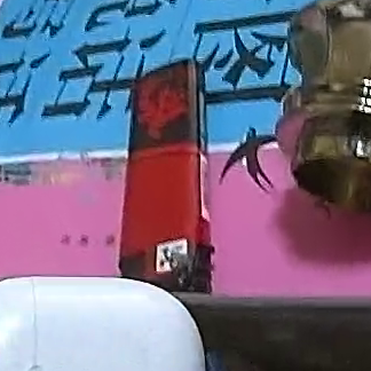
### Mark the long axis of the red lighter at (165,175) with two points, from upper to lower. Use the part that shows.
(168,59) and (161,291)

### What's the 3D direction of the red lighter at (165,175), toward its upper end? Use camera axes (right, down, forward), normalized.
x=0.01, y=-0.77, z=0.63

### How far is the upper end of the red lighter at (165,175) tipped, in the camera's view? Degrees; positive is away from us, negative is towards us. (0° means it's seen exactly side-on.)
41

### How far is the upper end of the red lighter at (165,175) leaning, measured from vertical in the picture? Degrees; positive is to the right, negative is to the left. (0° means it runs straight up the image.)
2

